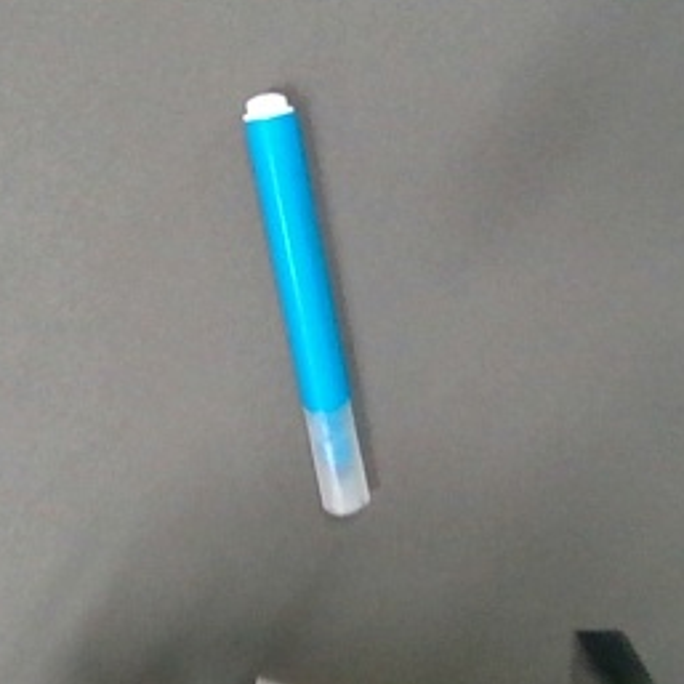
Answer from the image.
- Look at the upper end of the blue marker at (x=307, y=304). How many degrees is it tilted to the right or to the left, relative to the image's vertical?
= 11° left.
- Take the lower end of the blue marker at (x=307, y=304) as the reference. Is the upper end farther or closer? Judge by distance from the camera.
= Closer.
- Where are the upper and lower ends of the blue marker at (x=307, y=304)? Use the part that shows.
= (x=266, y=93) and (x=348, y=514)
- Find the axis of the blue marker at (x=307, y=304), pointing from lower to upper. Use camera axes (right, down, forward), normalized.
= (-0.18, -0.95, -0.27)
